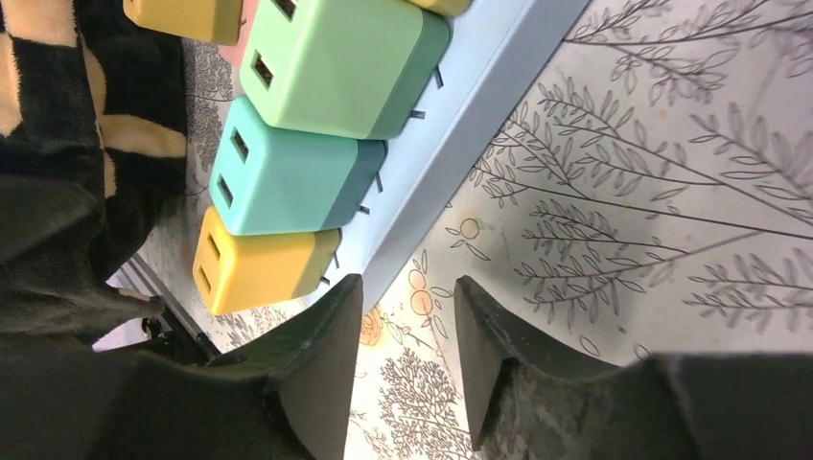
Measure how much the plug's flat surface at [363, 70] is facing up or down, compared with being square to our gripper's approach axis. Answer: 10° down.
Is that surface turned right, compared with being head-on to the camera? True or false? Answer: True.
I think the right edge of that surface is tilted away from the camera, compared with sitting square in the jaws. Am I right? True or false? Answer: True.
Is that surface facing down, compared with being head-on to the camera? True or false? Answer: True.
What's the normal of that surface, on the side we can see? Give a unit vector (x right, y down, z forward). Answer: [0.50, 0.74, -0.45]
